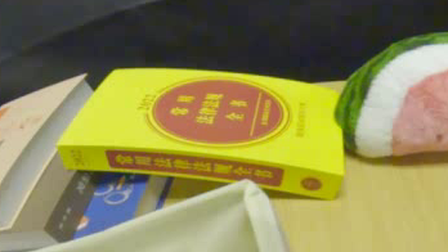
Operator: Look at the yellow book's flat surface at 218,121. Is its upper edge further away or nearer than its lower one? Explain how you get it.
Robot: Normal (right, down, forward): (-0.01, -0.78, -0.62)
Result: further away
